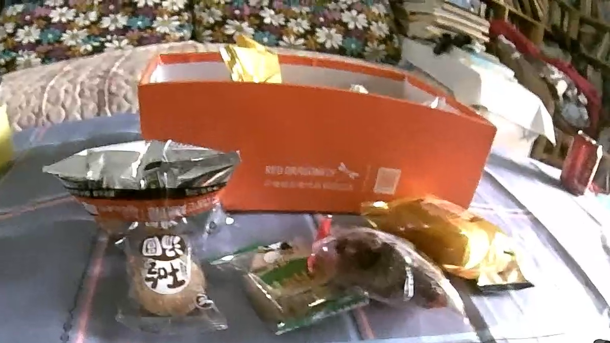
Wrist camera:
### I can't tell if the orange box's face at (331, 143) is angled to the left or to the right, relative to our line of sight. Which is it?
Right.

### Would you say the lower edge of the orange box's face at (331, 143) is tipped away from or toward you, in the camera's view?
Away.

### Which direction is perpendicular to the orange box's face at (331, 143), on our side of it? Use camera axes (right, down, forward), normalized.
(0.25, 0.44, -0.86)

